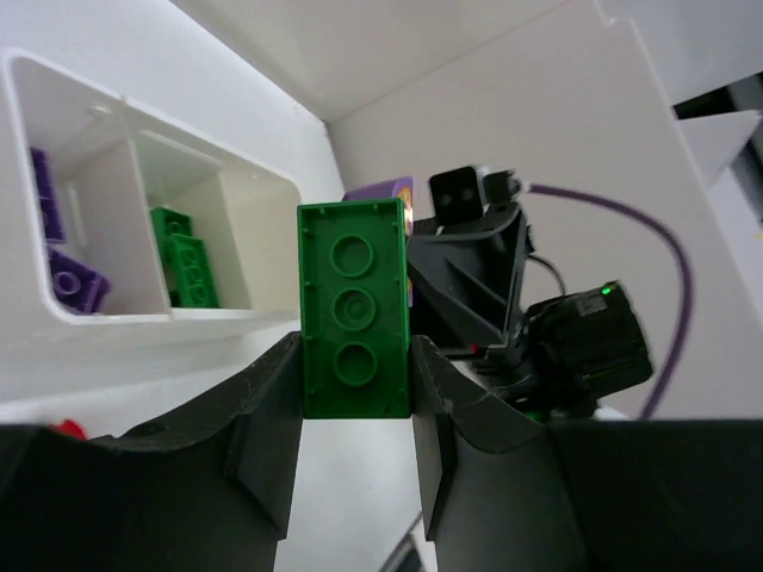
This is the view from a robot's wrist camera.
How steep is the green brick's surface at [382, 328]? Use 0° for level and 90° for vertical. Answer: 73°.
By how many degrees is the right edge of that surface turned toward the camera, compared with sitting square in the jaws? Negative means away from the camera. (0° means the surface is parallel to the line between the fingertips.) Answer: 4
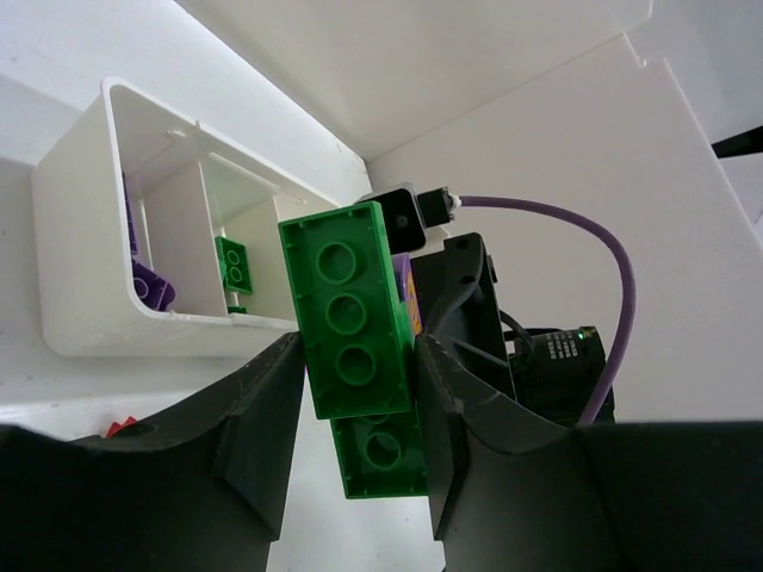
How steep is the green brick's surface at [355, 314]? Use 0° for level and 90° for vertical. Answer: 81°.
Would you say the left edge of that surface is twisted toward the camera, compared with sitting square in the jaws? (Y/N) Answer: N
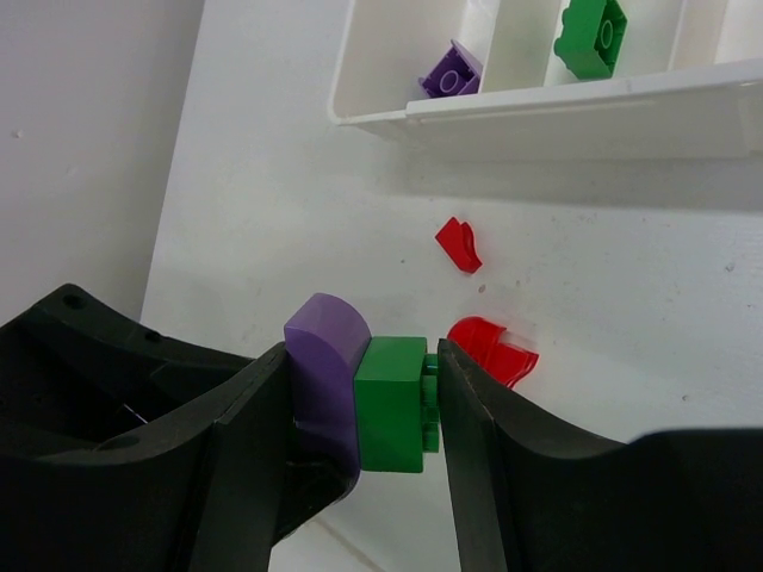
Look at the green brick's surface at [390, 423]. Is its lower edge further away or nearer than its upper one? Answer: Further away.
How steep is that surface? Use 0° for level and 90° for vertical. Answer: 37°.
